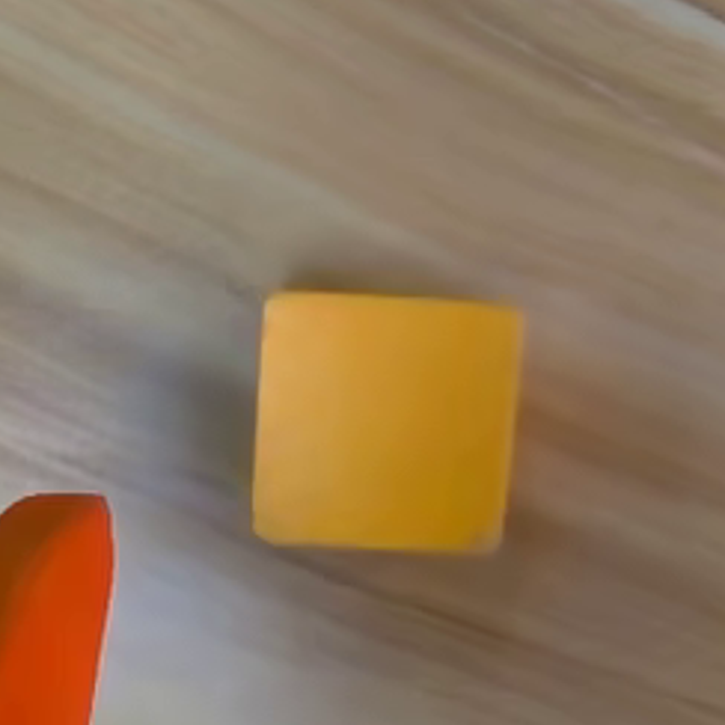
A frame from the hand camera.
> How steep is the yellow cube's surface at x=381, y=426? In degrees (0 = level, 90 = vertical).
4°.
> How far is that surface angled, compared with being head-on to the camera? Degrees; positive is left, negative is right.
1
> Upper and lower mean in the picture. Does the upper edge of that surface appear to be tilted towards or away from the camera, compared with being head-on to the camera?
Towards.
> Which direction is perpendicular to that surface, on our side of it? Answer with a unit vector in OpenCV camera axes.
[-0.03, 0.13, -0.99]
